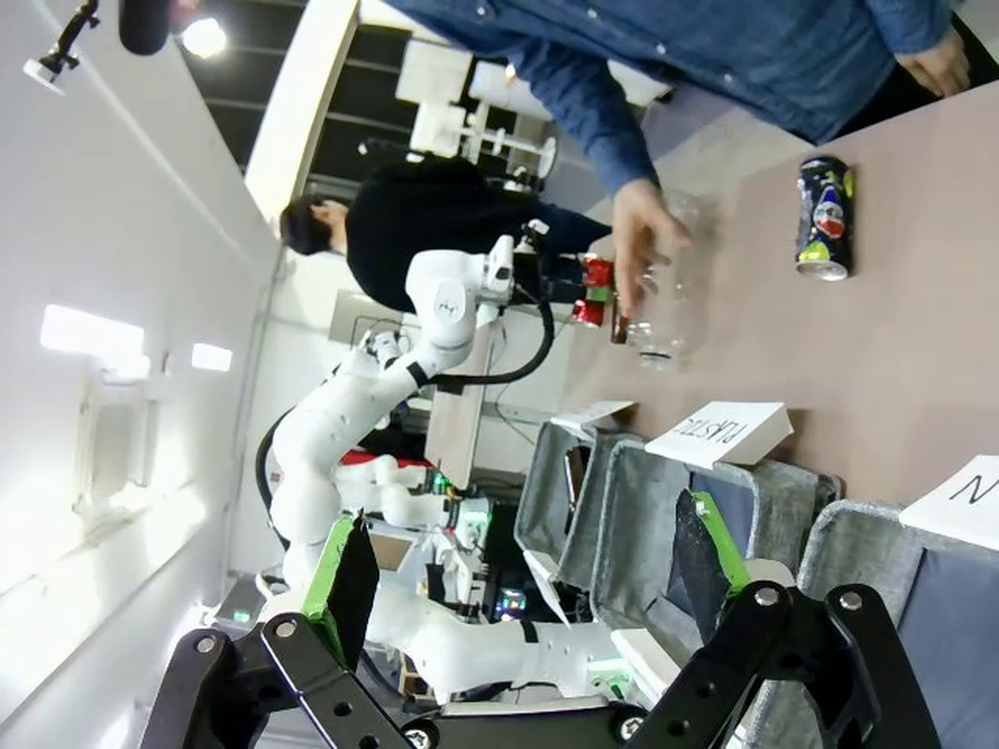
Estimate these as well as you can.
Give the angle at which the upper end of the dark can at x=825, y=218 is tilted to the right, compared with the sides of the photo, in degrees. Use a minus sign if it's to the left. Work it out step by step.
Ends: upper x=825, y=157; lower x=822, y=279
Result: 1
